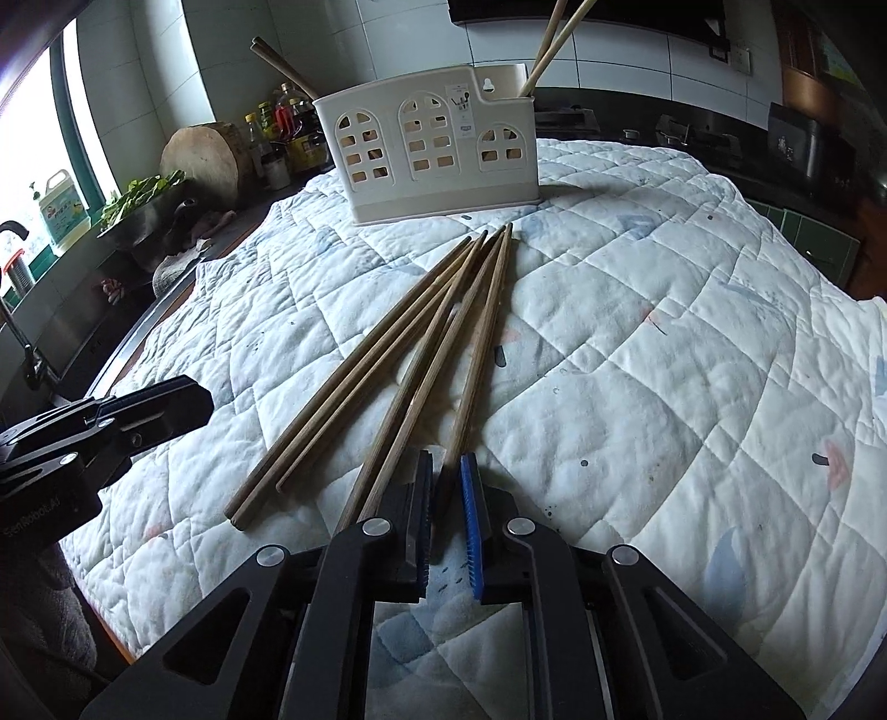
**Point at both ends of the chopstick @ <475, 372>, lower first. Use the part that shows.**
<435, 521> and <510, 223>

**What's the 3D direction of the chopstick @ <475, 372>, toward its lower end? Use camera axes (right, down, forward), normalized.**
[-0.25, 0.73, -0.64]

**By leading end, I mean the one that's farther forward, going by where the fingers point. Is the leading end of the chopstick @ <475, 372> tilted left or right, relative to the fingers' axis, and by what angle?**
Right by 18°

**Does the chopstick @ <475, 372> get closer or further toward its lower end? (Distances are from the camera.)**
Closer

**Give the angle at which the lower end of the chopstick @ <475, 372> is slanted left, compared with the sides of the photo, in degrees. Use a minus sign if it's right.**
14

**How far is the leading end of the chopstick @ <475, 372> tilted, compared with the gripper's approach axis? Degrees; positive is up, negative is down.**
37

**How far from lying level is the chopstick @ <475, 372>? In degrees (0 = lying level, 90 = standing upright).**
0°

